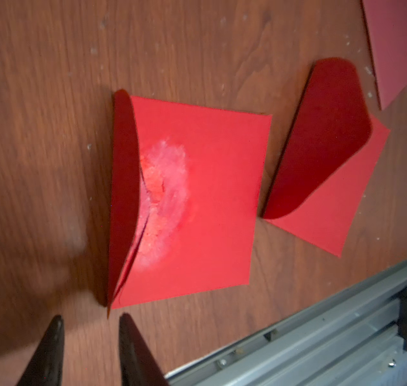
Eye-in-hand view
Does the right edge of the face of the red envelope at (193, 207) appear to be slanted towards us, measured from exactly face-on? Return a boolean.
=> false
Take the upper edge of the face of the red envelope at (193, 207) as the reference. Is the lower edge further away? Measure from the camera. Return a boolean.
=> true
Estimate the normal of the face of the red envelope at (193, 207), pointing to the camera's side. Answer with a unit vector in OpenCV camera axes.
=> x=0.72, y=0.10, z=-0.68
